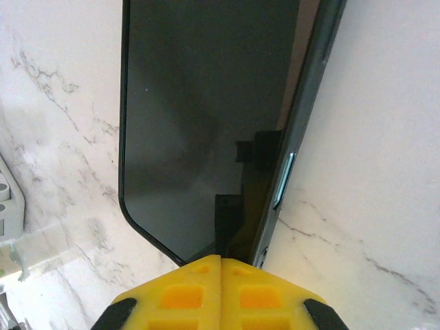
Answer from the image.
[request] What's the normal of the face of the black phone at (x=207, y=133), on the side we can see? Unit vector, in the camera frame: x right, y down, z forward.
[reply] [-0.60, 0.21, -0.77]
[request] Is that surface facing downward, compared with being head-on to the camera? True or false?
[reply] true
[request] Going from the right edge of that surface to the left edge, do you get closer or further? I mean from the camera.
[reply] further
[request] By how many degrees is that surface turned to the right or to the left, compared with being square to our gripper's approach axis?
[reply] 37° left
